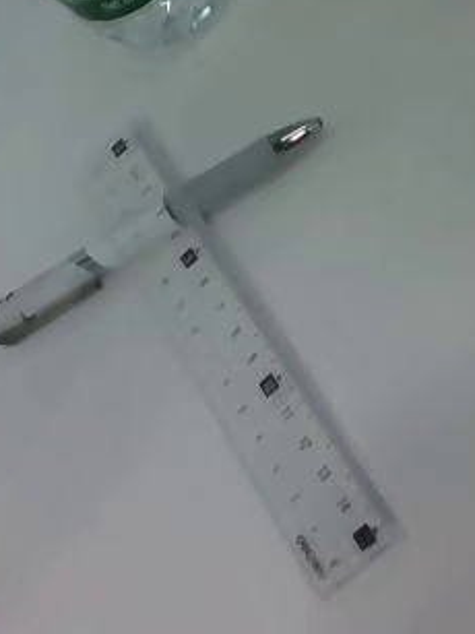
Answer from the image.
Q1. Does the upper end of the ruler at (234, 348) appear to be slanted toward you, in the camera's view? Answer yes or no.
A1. No

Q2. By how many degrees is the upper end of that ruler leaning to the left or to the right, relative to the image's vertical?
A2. Left by 29 degrees

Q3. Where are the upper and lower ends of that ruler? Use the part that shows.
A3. (117, 137) and (359, 575)

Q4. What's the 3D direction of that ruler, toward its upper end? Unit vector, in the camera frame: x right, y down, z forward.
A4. [-0.42, -0.73, 0.54]

